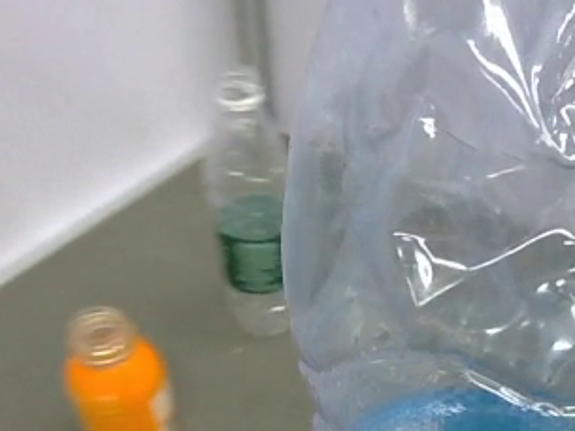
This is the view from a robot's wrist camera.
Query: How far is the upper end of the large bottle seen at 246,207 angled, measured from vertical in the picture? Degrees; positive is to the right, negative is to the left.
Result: -4
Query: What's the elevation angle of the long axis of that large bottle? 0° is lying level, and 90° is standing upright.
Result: 83 degrees
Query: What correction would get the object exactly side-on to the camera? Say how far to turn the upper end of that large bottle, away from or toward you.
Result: turn it away from me by 28 degrees
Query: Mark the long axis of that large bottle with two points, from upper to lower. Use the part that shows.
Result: 238,68 and 255,336
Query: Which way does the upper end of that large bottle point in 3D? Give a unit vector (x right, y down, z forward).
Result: x=0.00, y=-0.88, z=-0.47
